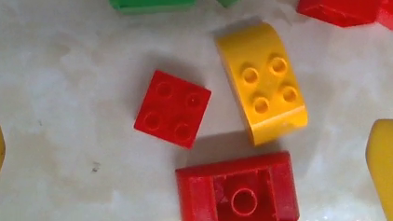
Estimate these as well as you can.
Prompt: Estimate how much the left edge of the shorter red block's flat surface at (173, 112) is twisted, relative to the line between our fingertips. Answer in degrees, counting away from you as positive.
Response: -7

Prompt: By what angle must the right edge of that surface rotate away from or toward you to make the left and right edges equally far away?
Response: Turn it 5 degrees toward me

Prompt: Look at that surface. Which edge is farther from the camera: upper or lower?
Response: The lower edge

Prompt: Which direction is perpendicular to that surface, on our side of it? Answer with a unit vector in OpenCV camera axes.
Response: [0.15, 0.14, -0.98]

